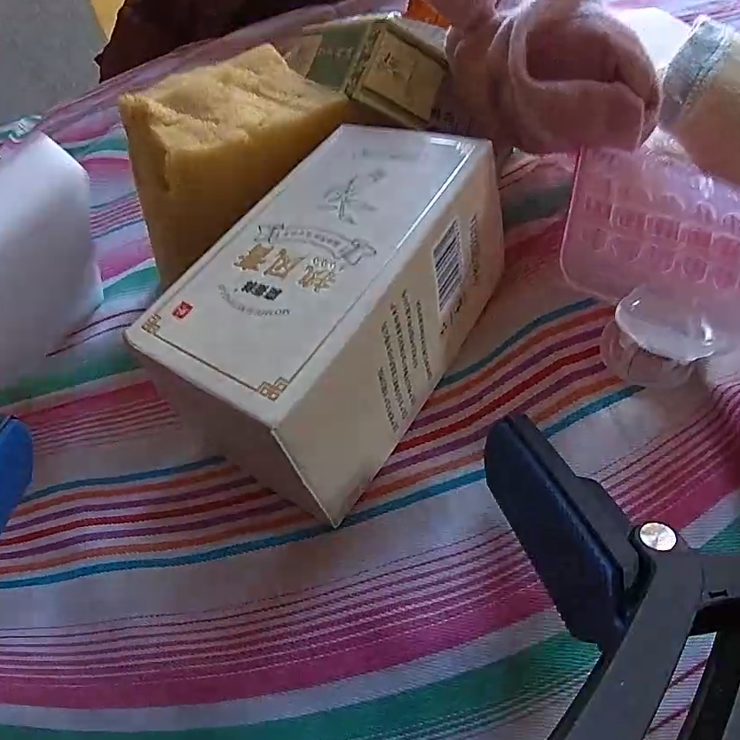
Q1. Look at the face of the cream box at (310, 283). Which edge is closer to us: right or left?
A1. the right edge

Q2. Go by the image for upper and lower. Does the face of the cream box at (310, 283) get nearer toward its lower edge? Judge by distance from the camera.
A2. yep

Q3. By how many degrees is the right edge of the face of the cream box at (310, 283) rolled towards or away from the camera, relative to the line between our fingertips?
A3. 20° towards the camera

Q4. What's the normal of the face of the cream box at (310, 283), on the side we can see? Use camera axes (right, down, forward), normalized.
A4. x=-0.20, y=-0.58, z=-0.79

